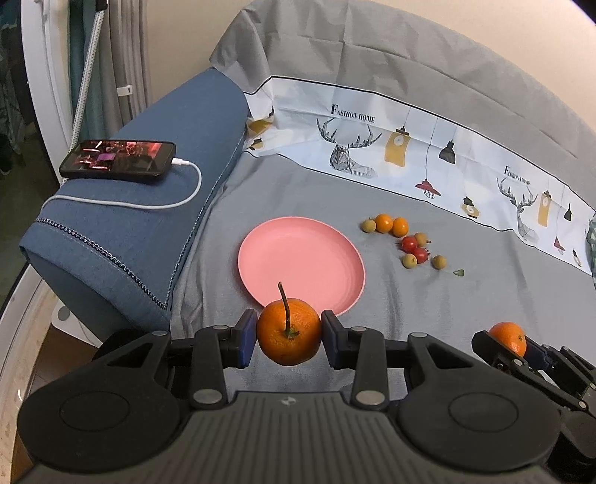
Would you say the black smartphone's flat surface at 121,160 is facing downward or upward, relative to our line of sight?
Up
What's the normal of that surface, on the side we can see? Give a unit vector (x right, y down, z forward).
x=0.28, y=-0.59, z=-0.76
